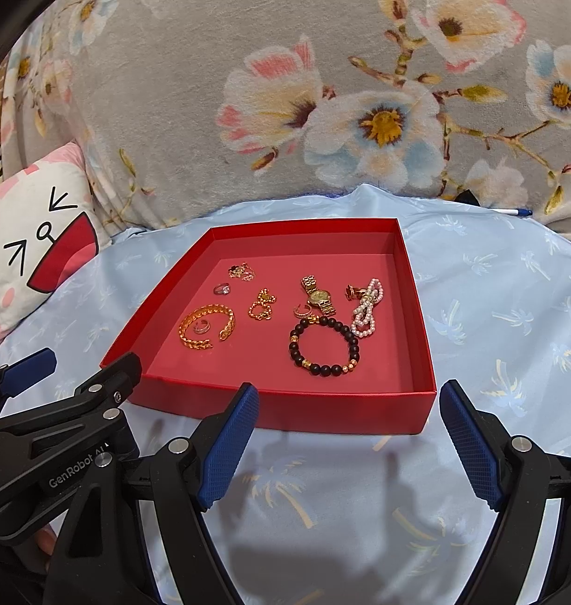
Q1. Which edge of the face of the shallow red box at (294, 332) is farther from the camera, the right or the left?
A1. The left edge

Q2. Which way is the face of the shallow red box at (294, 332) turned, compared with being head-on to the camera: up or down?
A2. Up

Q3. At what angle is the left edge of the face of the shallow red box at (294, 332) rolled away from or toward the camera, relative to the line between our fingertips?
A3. 2 degrees away from the camera

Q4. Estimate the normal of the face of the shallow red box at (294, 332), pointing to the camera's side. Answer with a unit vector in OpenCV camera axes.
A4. x=-0.17, y=-0.78, z=-0.61

